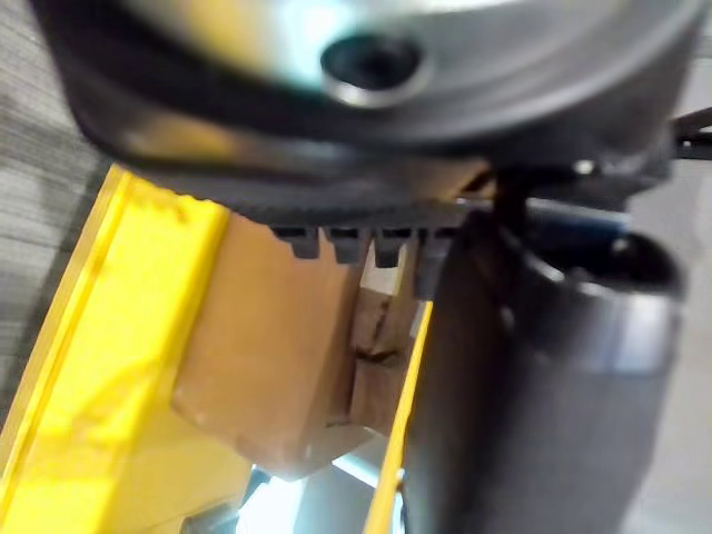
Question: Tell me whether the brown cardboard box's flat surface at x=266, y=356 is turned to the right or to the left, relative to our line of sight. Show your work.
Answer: Normal (right, down, forward): (-0.46, -0.15, -0.88)
Result: left

